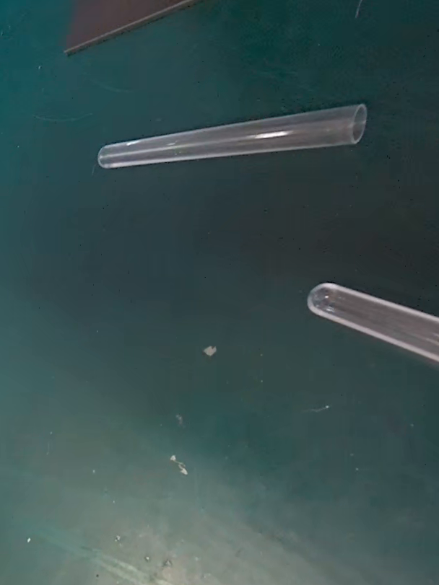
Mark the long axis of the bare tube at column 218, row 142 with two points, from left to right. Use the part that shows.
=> column 97, row 157 and column 365, row 123
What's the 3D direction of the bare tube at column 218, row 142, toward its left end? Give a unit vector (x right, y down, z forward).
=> [-0.88, -0.15, 0.46]
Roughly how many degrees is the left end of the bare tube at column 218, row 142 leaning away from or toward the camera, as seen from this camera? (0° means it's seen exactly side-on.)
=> 31° away from the camera
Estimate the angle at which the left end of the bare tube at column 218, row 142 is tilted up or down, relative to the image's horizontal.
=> 7° down
